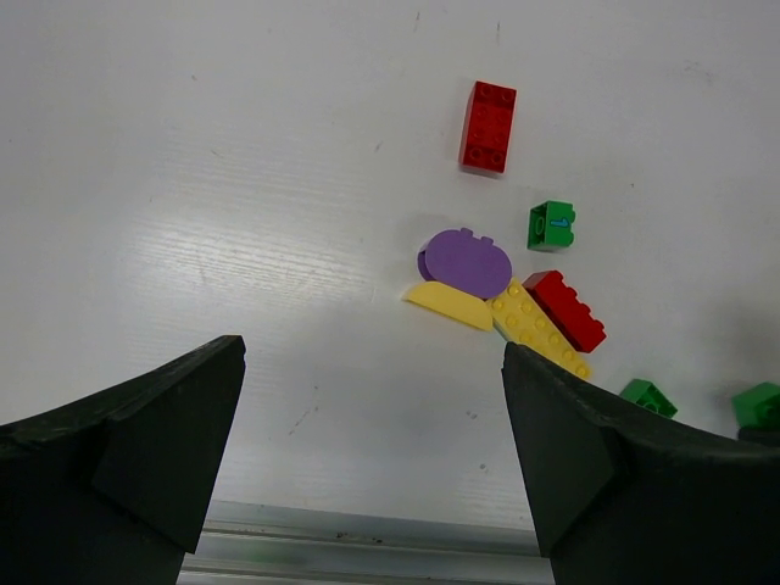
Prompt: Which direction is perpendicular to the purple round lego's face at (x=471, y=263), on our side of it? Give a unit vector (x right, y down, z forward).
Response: (0.13, -0.04, -0.99)

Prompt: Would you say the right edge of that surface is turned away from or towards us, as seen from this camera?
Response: away

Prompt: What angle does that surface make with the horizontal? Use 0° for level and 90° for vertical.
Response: 0°

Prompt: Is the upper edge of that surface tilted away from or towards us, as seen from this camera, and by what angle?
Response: 6° away

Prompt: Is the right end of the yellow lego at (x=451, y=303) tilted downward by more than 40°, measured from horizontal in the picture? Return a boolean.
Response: false

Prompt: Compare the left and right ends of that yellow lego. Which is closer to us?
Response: left

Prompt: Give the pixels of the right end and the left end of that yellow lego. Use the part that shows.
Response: (x=494, y=321) and (x=408, y=286)

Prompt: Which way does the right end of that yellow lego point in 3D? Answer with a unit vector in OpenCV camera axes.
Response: (0.92, 0.37, 0.10)

